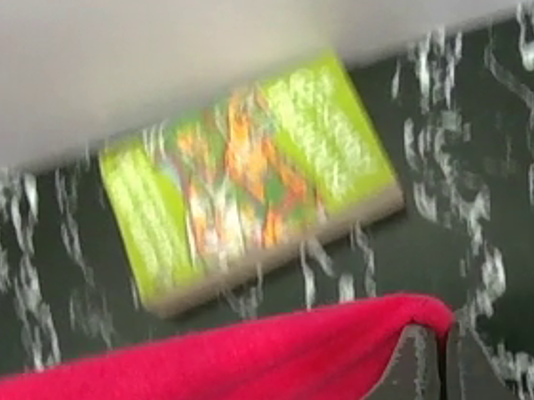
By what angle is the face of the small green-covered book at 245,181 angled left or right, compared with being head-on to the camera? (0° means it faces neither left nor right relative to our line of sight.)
Left by 21 degrees
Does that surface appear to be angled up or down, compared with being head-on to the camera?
Up
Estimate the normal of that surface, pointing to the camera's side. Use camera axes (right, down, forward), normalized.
x=-0.31, y=-0.39, z=-0.87
